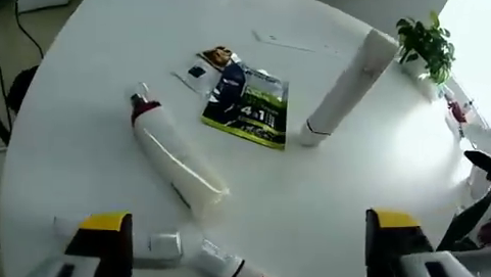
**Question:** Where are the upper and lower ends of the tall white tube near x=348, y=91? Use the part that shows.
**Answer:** x=388, y=35 and x=303, y=145

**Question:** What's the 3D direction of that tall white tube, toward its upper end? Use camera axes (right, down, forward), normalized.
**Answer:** (0.31, -0.56, -0.77)

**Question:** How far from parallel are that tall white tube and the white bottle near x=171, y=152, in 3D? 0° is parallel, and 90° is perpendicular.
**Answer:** 89 degrees.

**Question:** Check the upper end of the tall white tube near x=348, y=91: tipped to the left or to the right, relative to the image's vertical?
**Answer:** Right.

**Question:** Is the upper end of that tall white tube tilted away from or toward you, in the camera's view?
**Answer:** Toward.

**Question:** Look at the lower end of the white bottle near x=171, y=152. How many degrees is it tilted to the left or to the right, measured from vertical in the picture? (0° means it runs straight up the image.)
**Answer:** Right by 35 degrees.

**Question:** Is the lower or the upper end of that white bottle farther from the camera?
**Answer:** Upper.

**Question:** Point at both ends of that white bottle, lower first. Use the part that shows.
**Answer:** x=214, y=207 and x=133, y=93

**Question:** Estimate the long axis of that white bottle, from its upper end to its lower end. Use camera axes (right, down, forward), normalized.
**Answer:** (0.66, 0.72, -0.23)

